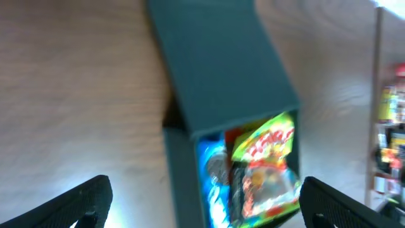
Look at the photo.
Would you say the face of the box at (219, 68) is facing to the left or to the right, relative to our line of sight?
right
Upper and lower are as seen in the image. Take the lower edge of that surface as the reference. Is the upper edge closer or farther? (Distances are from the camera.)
farther
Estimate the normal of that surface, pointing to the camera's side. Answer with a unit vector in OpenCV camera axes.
x=0.42, y=-0.39, z=-0.82
